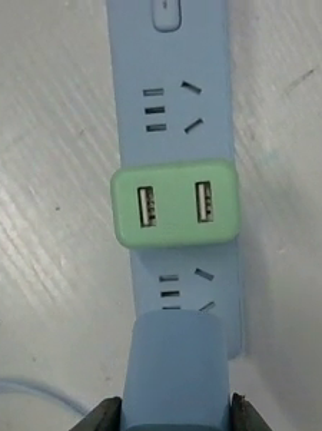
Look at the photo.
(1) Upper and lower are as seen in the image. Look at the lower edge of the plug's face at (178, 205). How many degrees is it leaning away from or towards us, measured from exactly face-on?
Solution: 0 deg
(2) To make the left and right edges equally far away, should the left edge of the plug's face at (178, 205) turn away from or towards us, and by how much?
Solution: Turn it 3 deg towards us
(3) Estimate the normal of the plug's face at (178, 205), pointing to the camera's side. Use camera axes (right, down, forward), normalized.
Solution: [-0.08, 0.01, -1.00]
